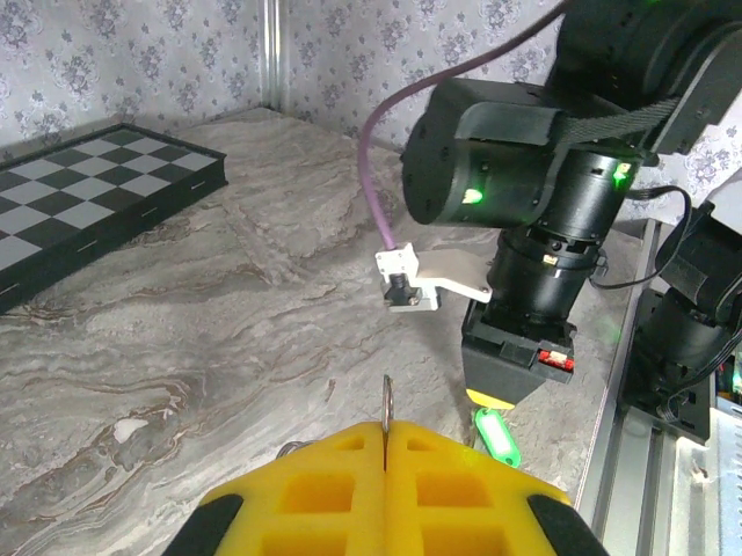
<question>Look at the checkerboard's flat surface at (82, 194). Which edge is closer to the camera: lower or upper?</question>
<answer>Lower.</answer>
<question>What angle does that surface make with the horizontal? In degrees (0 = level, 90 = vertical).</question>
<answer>0 degrees.</answer>
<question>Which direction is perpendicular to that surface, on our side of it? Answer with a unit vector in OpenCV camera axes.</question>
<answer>(0.11, -0.78, -0.61)</answer>
